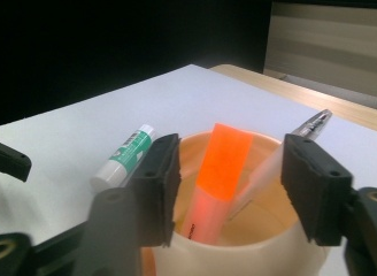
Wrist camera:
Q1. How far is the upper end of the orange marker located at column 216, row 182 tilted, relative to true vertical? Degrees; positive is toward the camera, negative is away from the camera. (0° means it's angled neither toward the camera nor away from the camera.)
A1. -30

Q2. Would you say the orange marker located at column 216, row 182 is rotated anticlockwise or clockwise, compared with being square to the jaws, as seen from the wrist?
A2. clockwise

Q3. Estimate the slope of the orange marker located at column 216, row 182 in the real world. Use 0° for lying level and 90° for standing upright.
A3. 54 degrees

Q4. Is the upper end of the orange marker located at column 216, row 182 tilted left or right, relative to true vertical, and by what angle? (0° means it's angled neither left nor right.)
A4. right by 24 degrees

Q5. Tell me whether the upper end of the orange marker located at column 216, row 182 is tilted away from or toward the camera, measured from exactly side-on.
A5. toward the camera

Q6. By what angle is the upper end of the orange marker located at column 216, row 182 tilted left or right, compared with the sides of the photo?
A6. right by 19 degrees

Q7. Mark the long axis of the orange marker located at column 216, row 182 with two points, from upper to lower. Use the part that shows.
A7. column 235, row 127 and column 196, row 241

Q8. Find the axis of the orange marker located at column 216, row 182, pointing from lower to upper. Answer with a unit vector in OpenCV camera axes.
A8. [0.30, -0.95, -0.12]

